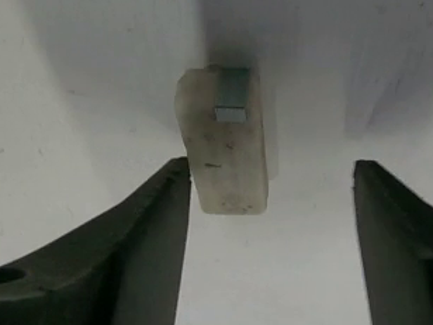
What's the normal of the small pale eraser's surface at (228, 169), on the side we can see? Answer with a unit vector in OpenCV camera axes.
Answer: (-0.08, 0.81, -0.58)
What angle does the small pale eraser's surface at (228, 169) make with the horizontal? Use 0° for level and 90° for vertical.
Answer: 3 deg
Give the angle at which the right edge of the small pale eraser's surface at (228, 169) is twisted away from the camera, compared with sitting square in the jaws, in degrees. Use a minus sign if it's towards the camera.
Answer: -1
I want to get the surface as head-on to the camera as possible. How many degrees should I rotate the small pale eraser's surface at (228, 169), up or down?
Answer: turn it 55 deg up
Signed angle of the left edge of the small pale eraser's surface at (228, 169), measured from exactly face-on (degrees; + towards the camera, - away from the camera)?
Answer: -7
